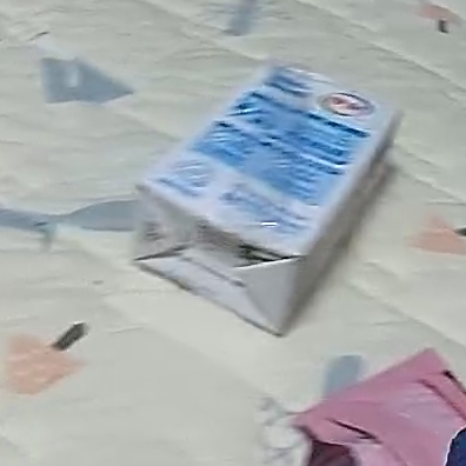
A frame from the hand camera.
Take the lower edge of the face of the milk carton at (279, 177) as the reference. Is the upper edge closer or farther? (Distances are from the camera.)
Farther.
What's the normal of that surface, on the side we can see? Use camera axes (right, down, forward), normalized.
[0.13, -0.70, -0.70]
